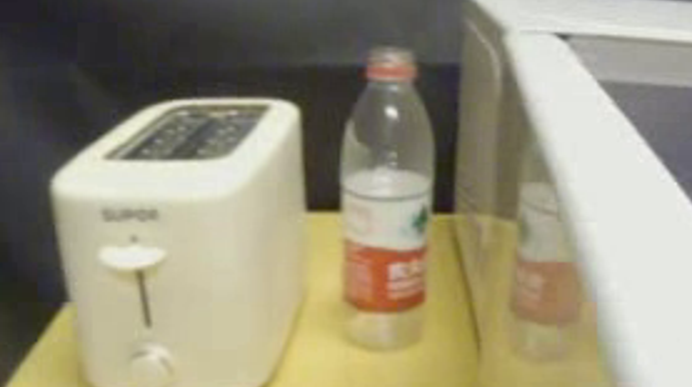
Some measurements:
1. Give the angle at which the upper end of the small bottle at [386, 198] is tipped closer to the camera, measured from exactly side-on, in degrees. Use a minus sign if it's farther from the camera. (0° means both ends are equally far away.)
8
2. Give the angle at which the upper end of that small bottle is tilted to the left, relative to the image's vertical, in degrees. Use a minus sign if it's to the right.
-1
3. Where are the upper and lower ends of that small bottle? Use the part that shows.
[389, 48] and [384, 348]
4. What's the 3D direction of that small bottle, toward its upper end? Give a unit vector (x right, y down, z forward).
(0.00, -0.99, -0.13)
